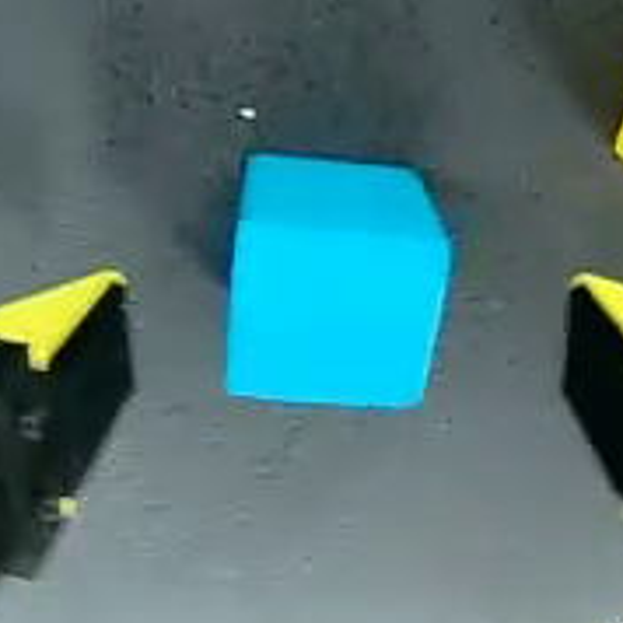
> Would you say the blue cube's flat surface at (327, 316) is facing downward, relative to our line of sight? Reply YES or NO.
YES
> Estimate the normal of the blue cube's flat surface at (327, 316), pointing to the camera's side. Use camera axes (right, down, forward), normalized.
x=0.06, y=0.52, z=-0.86
